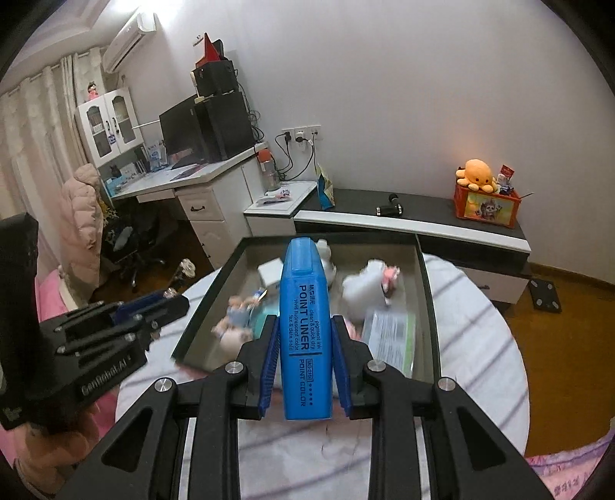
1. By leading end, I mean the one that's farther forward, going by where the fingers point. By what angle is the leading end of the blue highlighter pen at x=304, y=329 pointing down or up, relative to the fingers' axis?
41 deg up.
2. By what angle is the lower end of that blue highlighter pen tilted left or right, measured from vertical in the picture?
2 deg right.
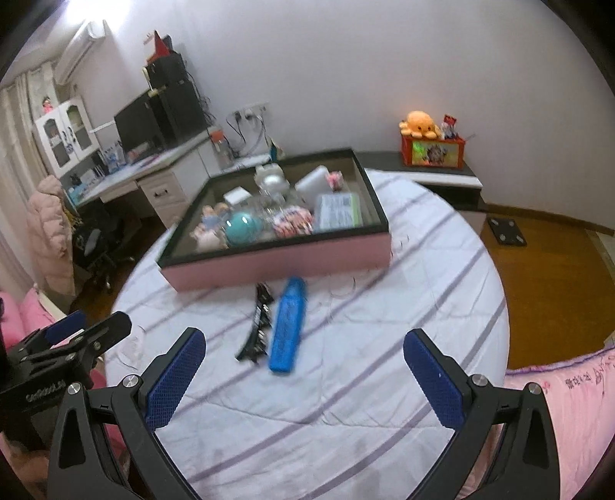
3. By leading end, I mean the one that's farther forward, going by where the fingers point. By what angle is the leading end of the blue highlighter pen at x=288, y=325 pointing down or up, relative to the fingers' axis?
34 deg up.
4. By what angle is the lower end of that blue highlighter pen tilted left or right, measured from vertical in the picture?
10 deg left.
